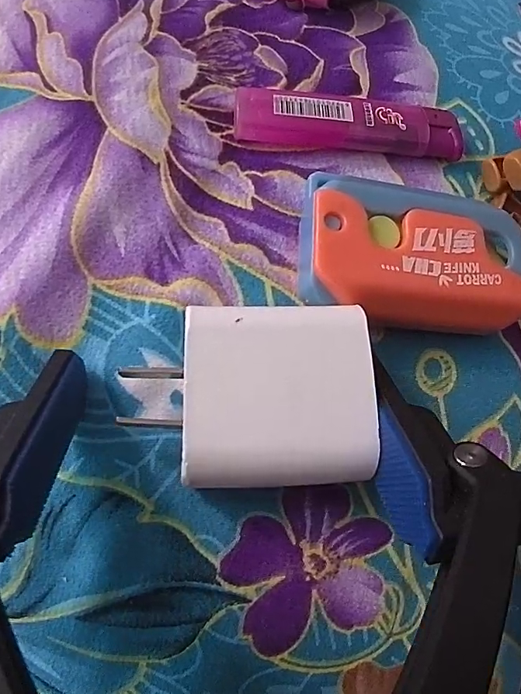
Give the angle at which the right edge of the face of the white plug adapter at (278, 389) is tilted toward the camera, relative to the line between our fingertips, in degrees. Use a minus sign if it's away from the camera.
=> 3
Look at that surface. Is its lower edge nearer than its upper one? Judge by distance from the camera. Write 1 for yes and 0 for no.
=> 1
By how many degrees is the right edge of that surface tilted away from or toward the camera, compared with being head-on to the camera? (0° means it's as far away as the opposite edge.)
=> 6 degrees away
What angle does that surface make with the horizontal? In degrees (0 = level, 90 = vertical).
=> 9 degrees
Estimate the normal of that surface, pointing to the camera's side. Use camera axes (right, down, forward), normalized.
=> [0.06, -0.30, -0.95]
